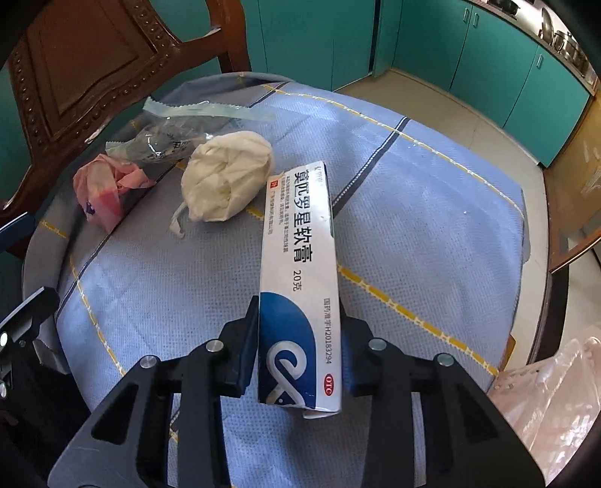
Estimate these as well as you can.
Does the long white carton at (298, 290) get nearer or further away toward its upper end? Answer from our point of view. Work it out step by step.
Ends: upper (296, 161); lower (300, 418)
Axis, lower to upper (right, down, forward): [-0.02, -0.89, 0.46]
Result: Further away.
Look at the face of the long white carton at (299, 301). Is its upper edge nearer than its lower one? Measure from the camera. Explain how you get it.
Normal (right, down, forward): [-0.39, -0.42, -0.82]
Result: No.
